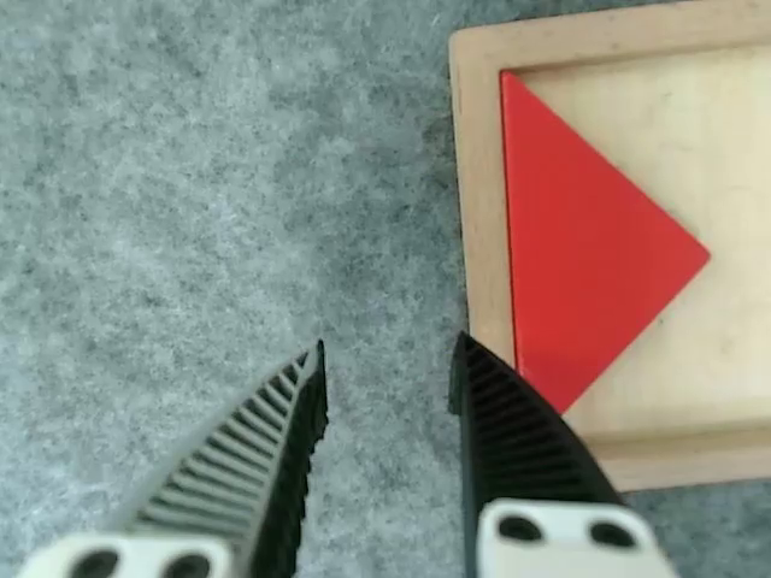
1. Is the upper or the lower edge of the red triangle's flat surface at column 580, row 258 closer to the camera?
Upper
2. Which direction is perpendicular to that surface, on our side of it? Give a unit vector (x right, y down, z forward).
[-0.01, 0.21, -0.98]
